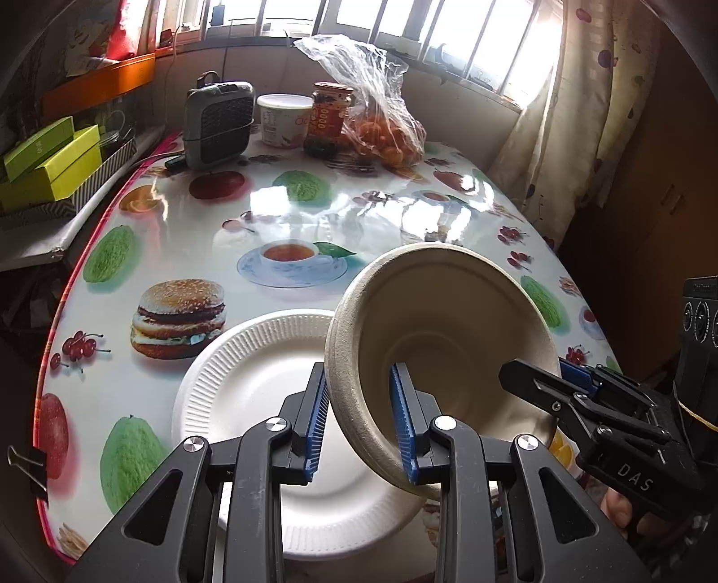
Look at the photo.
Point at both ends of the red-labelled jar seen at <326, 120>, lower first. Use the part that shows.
<319, 158> and <334, 82>
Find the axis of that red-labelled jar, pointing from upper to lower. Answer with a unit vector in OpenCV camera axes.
x=-0.23, y=0.62, z=0.75
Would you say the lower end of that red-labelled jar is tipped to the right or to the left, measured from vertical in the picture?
Left.
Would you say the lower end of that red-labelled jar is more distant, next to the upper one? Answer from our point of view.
Yes.
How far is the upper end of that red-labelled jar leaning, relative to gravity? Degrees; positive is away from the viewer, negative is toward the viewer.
0
